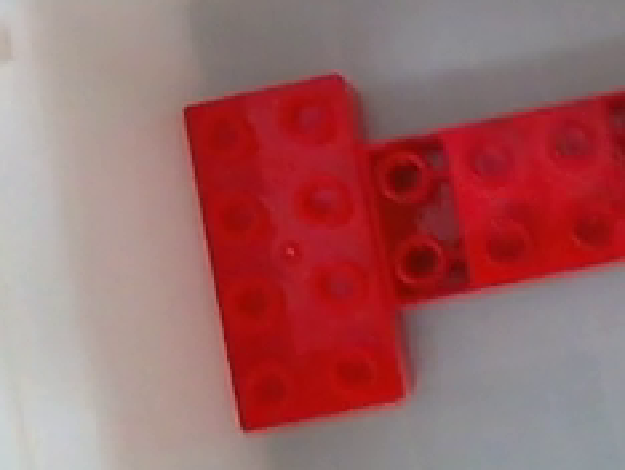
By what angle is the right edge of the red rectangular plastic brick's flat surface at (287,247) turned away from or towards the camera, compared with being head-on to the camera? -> towards by 11°
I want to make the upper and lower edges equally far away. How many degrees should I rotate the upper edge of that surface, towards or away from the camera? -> turn it away from the camera by 2°
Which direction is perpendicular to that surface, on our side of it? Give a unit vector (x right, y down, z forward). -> x=-0.17, y=0.02, z=-0.98
